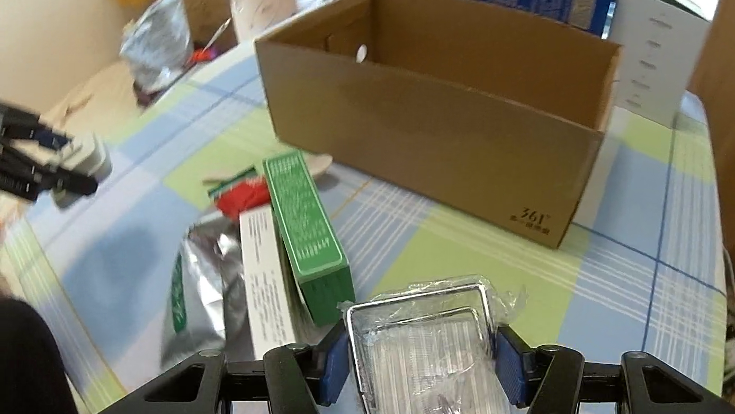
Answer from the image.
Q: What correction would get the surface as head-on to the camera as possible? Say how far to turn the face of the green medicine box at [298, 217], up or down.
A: Turn it 43 degrees down
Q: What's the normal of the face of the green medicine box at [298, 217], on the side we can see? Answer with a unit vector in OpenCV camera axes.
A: (-0.07, -0.69, -0.72)
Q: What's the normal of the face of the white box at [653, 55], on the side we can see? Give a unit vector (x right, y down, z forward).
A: (-0.56, 0.63, -0.53)
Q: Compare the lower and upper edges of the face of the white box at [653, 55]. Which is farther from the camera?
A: The lower edge
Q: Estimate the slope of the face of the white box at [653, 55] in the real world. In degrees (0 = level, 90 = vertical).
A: 90 degrees
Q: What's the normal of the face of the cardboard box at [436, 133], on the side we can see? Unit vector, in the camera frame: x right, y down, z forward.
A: (-0.54, 0.64, -0.54)
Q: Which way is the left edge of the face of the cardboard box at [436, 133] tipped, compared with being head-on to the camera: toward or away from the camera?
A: Away from the camera
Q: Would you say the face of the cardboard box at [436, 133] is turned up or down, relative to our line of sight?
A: Down
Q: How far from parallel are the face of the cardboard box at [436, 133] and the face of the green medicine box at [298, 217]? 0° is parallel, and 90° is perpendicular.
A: 89 degrees
